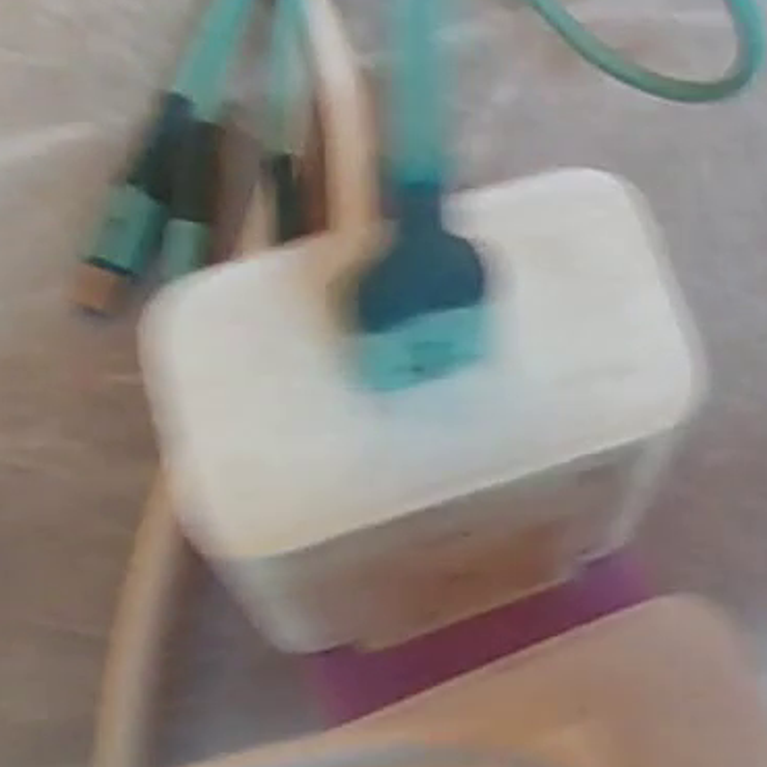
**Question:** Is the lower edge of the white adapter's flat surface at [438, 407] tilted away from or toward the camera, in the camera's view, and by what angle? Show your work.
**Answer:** Normal (right, down, forward): [-0.01, -0.30, -0.95]
Result: toward the camera by 16°

